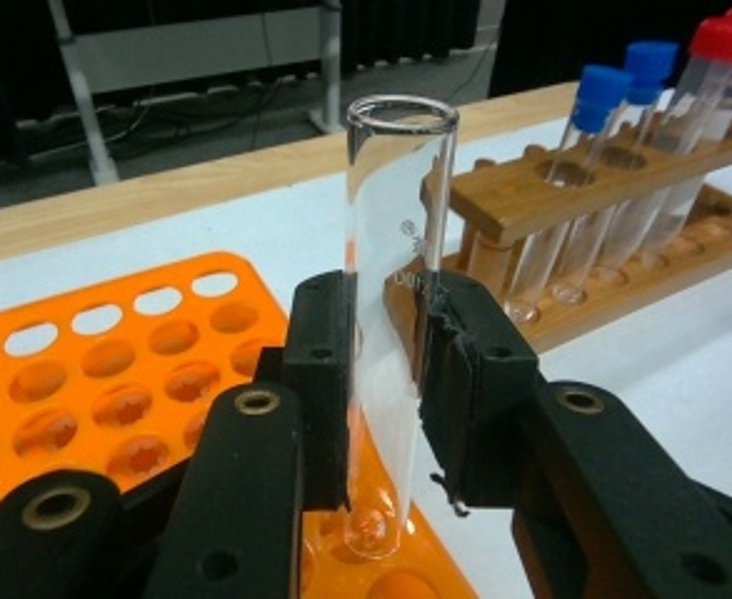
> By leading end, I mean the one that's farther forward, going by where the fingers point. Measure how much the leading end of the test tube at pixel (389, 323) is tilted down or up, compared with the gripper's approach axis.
75° down
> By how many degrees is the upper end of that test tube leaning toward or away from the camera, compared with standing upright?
8° away from the camera
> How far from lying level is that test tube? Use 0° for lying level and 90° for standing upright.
82°
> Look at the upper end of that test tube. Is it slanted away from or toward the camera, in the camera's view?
toward the camera
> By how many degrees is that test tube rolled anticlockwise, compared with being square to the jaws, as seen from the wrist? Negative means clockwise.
0
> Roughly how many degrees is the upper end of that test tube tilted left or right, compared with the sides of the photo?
4° right
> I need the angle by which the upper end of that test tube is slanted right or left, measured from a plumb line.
2° left
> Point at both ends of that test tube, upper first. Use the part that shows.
(403, 95) and (375, 558)
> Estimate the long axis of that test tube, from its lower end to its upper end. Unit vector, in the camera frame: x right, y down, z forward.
x=0.03, y=-0.84, z=-0.54
